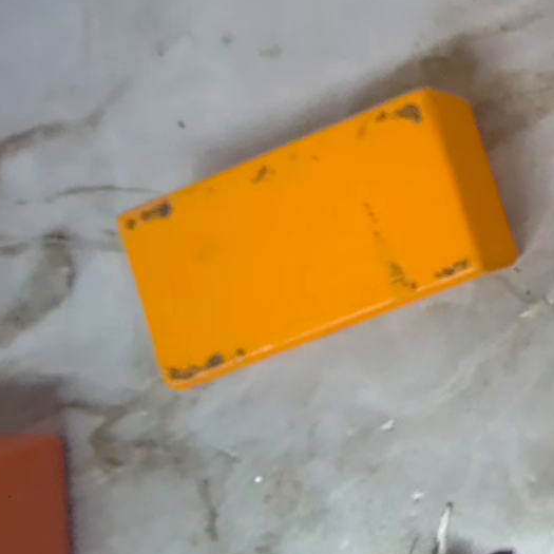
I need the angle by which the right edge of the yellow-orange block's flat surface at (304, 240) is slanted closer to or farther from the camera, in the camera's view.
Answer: closer by 38°
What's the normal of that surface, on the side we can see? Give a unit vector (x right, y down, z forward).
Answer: [-0.63, 0.10, -0.77]
